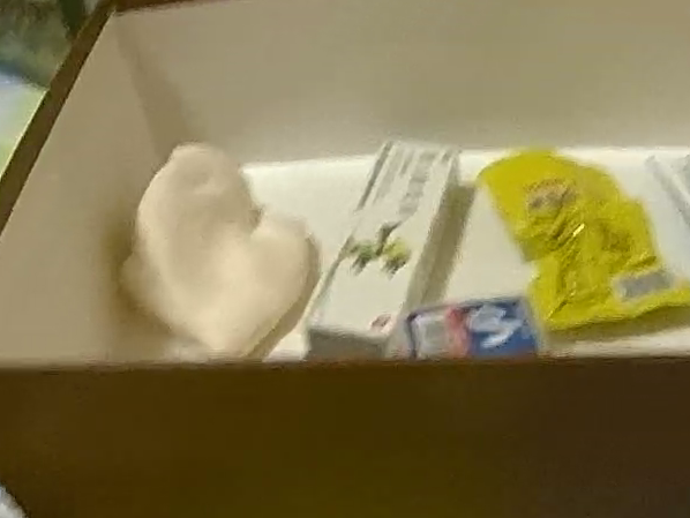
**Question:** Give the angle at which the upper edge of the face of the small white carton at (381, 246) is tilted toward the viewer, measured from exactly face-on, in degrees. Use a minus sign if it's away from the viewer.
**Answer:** -47

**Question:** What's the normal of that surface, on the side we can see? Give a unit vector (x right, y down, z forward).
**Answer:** [-0.10, -0.72, -0.69]

